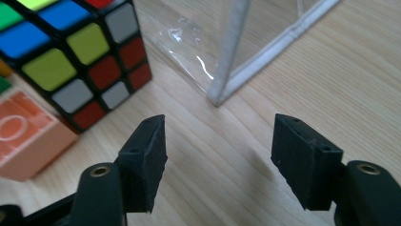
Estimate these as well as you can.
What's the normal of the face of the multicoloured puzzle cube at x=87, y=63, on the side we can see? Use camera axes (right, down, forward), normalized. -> x=0.73, y=0.58, z=-0.36
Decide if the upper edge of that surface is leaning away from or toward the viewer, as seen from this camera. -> Toward
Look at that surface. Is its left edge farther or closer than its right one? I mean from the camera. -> Closer
